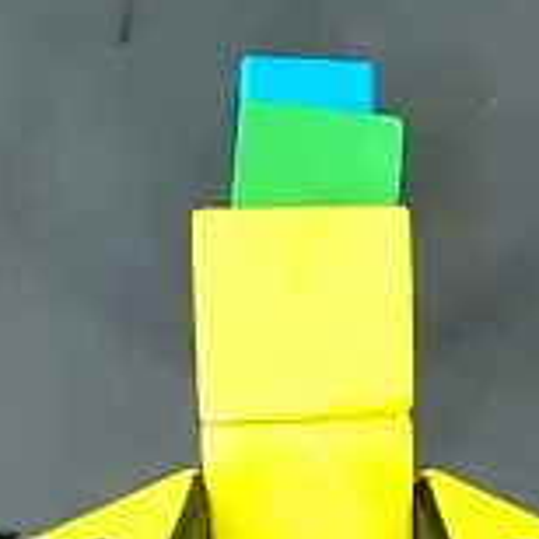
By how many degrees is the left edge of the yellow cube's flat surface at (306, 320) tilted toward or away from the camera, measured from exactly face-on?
Toward by 2°.

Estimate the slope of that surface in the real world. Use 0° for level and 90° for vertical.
4°.

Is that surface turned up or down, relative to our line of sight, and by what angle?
Down by 4°.

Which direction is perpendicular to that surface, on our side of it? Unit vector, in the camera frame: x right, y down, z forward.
(-0.01, 0.00, -1.00)

